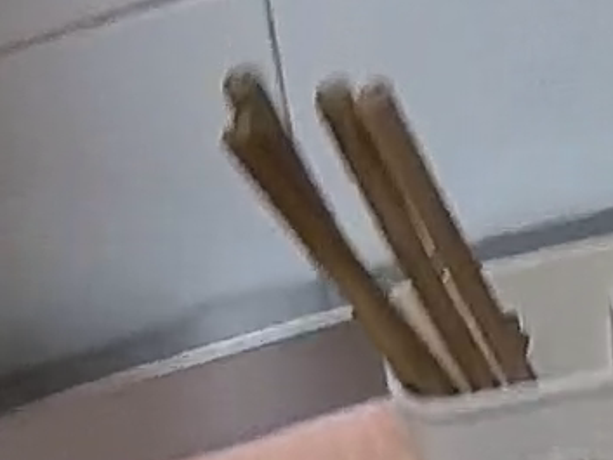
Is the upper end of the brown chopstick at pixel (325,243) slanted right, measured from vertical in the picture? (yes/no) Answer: no
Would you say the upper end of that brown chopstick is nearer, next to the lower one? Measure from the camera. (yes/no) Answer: yes
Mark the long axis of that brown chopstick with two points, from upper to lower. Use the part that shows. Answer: (219,81) and (439,401)
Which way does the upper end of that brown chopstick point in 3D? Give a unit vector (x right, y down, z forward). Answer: (-0.44, -0.60, -0.66)
